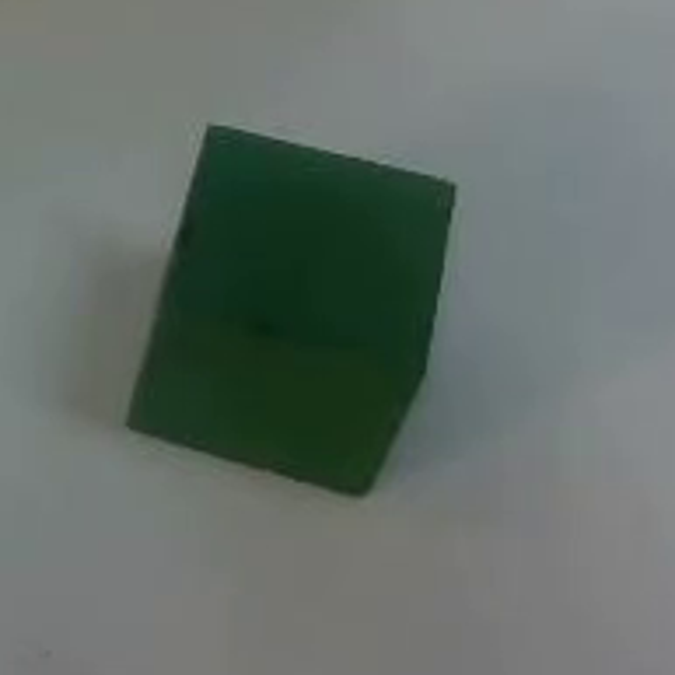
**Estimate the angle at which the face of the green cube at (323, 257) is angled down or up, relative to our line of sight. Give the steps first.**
Normal (right, down, forward): [0.21, -0.55, -0.81]
Result: 36 degrees up

